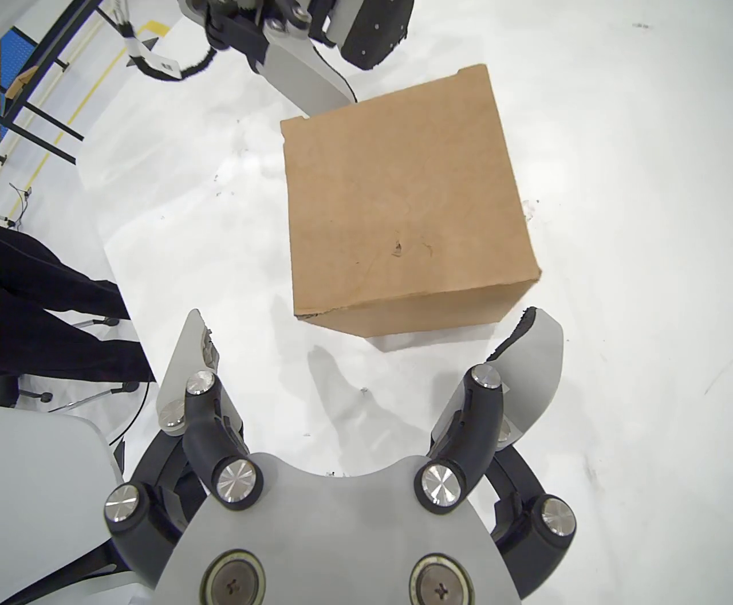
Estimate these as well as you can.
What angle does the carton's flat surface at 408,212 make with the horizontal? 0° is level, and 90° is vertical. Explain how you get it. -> Normal (right, down, forward): (-0.25, -0.15, -0.96)
Up: (-0.32, -0.20, -0.93)
Result: 5°
